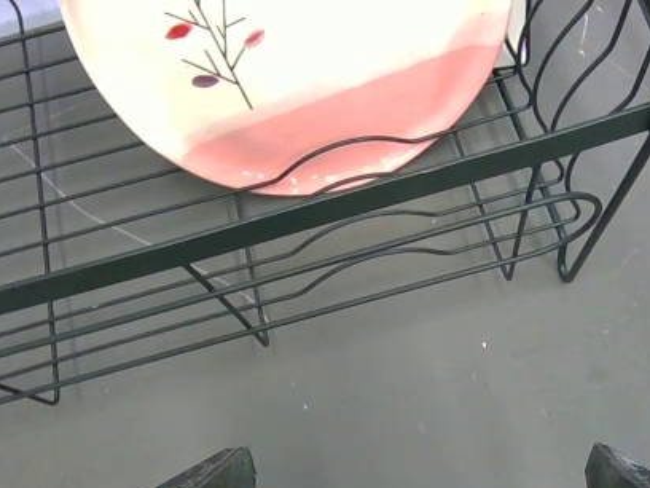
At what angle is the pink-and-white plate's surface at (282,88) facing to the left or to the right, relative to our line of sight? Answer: to the right by 7 degrees
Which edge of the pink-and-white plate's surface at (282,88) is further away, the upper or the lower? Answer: the lower edge
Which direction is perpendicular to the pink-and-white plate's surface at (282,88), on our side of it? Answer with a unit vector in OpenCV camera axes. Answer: [0.15, 0.68, -0.72]
